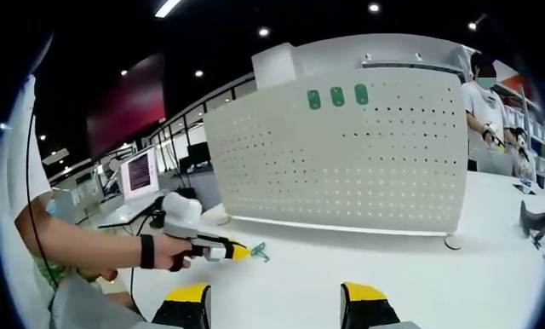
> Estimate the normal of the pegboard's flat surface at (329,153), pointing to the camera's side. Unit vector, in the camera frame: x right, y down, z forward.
x=-0.50, y=0.23, z=-0.83
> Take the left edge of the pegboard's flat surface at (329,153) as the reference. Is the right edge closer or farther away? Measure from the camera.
Closer.
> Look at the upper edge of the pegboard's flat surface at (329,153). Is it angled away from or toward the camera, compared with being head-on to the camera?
Toward.
